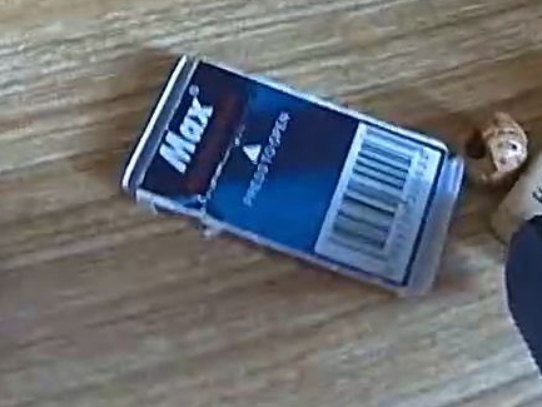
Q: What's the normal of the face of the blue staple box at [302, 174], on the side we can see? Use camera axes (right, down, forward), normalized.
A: [0.09, -0.31, -0.95]
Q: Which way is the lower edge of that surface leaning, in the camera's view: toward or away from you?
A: toward
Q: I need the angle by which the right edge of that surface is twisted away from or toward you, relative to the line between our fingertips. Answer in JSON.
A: {"direction": "away", "degrees": 2}
